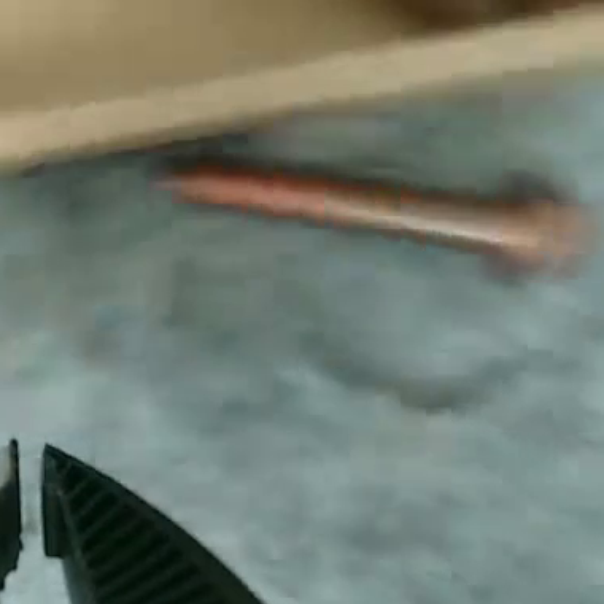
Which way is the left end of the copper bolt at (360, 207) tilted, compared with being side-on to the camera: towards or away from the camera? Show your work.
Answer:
Ends: left (165, 175); right (588, 245)
Axis, right to left (right, down, forward): [-0.94, -0.17, -0.29]
Result: towards the camera
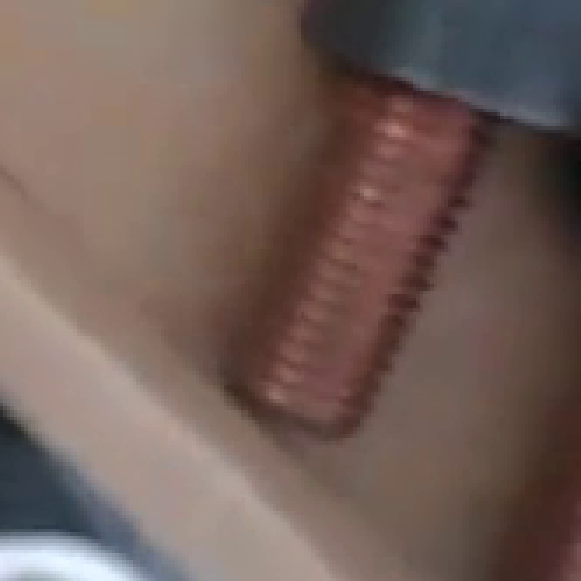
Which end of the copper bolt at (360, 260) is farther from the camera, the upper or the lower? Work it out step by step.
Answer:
Ends: lower (292, 430); upper (428, 90)
Axis, upper to lower (right, down, forward): [-0.37, 0.89, 0.27]
Result: the lower end
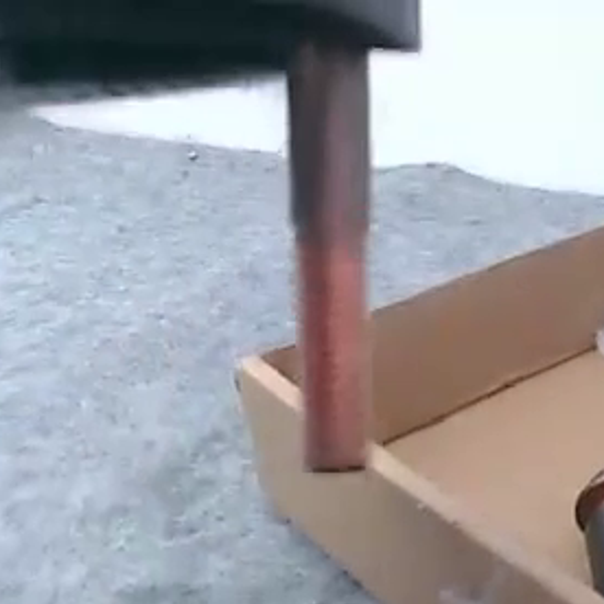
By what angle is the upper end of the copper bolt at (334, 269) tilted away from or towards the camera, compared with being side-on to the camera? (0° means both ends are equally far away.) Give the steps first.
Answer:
Ends: upper (331, 44); lower (337, 469)
Axis, lower to upper (right, down, forward): [-0.02, -1.00, 0.00]
Result: 2 degrees away from the camera
